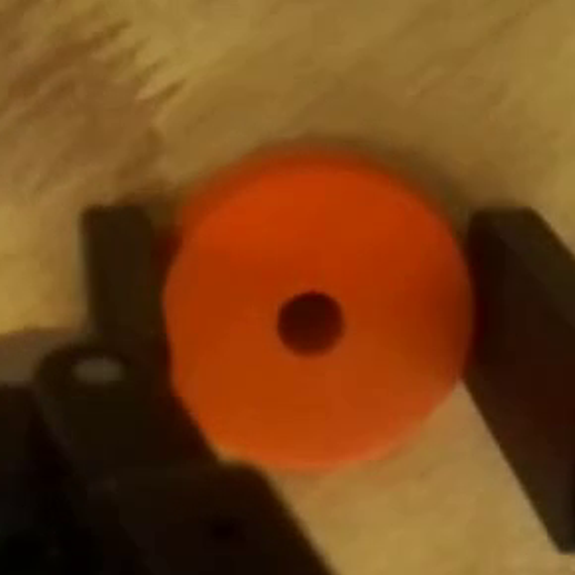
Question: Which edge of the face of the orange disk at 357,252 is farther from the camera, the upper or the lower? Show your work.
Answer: Normal (right, down, forward): [0.11, 0.26, -0.96]
Result: the lower edge

